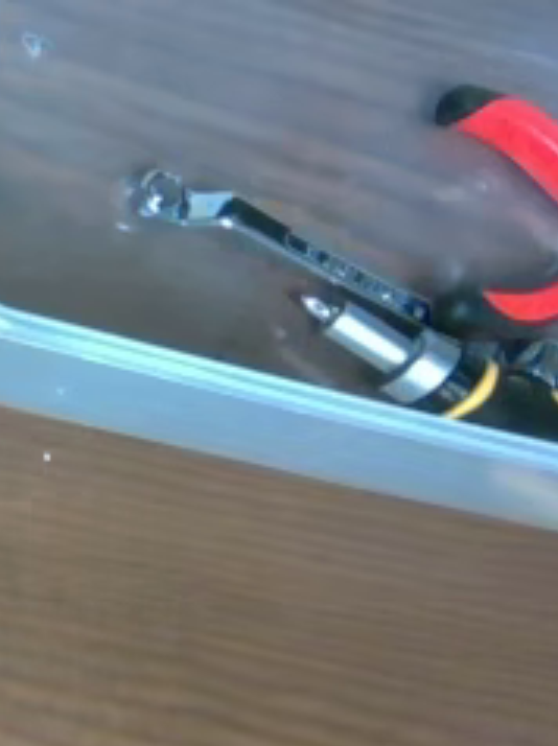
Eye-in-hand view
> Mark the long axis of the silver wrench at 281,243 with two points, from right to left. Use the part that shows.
435,314 and 142,178
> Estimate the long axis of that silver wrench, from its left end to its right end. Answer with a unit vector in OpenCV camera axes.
[0.76, 0.44, 0.48]
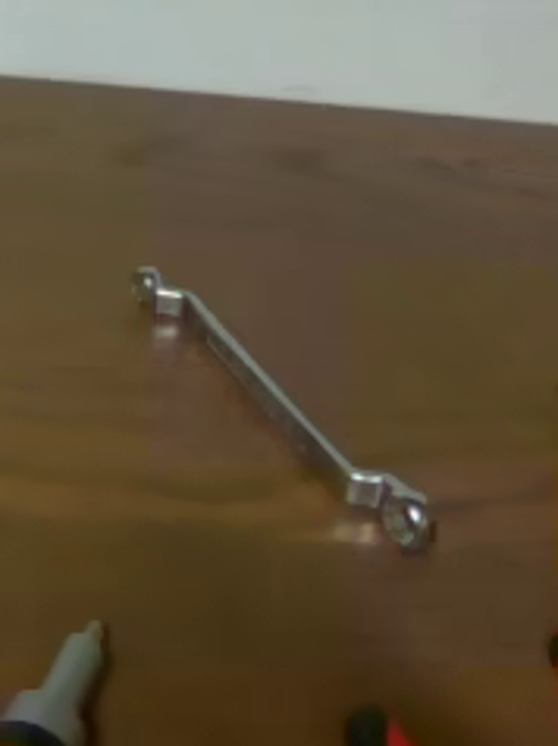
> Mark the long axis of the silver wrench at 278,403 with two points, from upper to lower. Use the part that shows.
144,266 and 423,551
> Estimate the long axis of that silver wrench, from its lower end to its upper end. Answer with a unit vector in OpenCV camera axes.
[-0.58, -0.57, 0.57]
